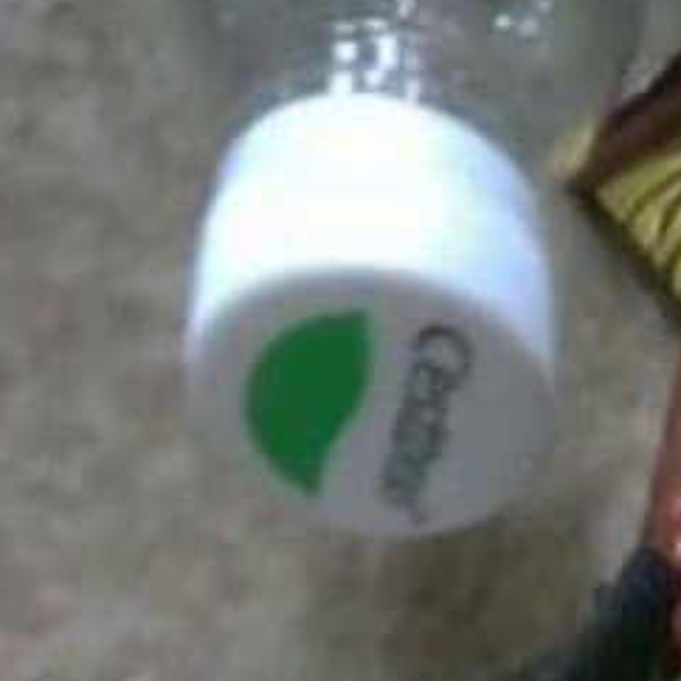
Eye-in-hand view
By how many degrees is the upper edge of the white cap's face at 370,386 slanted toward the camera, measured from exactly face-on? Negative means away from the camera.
45
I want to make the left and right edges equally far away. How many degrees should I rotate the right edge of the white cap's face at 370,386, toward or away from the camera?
Turn it 7 degrees away from the camera
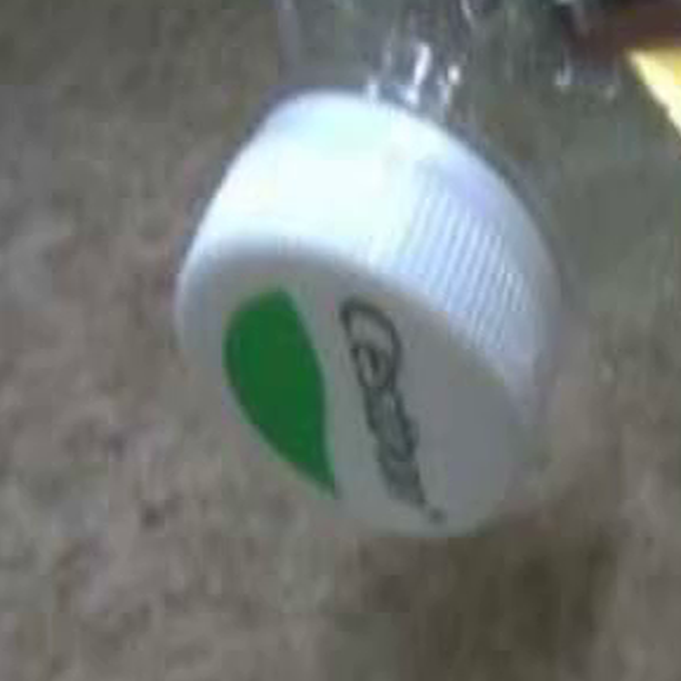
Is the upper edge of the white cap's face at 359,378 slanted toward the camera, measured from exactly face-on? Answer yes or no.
Yes
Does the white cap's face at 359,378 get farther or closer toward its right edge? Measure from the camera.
Closer
